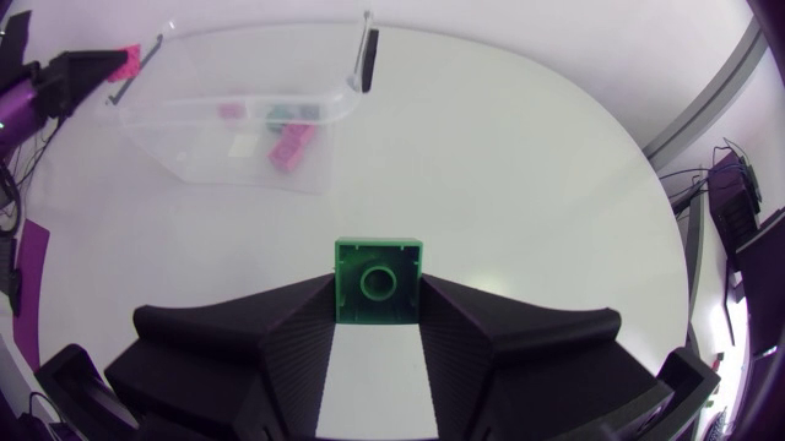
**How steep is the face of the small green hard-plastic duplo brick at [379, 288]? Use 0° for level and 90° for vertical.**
26 deg

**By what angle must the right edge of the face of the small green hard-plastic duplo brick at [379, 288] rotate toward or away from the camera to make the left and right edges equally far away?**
Turn it 2 deg toward the camera

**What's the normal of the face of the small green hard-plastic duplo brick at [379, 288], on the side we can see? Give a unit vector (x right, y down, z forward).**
[0.09, 0.07, -0.99]

